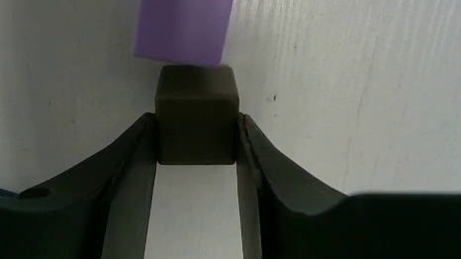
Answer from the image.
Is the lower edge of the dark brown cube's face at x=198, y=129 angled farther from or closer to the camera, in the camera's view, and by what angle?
28 degrees farther from the camera.
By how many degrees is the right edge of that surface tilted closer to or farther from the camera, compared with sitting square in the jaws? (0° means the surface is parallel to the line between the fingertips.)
5 degrees farther from the camera.
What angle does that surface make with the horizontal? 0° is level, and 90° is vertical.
1 degree.
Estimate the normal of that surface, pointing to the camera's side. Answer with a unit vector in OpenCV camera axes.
(0.12, 0.47, -0.88)
